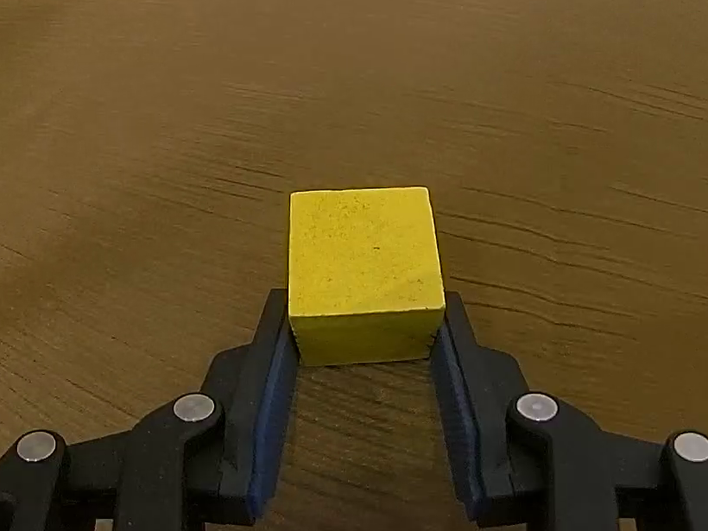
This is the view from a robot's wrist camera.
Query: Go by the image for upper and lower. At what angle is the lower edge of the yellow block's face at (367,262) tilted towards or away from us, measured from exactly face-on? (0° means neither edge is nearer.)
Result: Towards us by 26 degrees
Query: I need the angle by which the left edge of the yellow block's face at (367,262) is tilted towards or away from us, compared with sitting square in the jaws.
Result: Away from us by 1 degree
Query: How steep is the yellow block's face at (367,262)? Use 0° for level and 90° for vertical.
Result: 4 degrees
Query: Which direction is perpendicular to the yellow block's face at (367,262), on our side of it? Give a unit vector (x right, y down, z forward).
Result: x=-0.01, y=-0.43, z=-0.90
